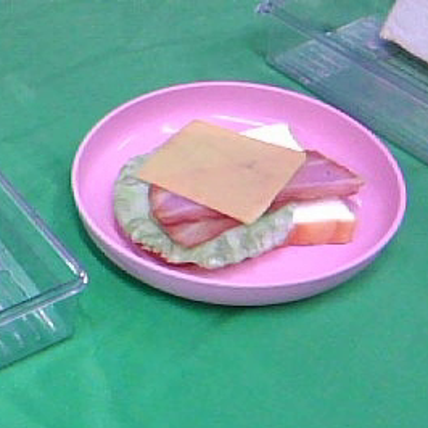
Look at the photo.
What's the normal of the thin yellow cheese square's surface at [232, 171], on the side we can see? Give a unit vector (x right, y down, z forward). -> x=0.12, y=-0.74, z=-0.66
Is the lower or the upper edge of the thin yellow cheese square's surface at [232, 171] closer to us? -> the lower edge
